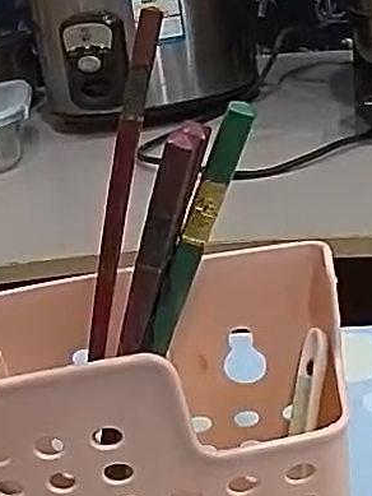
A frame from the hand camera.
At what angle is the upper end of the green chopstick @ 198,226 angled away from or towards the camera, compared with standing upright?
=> 9 deg towards.
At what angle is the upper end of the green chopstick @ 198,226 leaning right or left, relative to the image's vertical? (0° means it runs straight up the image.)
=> 20 deg right.
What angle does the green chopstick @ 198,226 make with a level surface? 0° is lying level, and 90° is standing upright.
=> 62 deg.
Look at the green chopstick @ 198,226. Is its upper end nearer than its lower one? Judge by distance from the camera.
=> Yes.
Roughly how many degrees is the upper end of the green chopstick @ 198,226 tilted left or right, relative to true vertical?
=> 27 deg right.
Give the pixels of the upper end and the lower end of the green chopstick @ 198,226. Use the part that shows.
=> 245,102 and 153,352
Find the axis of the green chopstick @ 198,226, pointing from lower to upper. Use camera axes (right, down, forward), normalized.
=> x=0.29, y=-0.83, z=-0.48
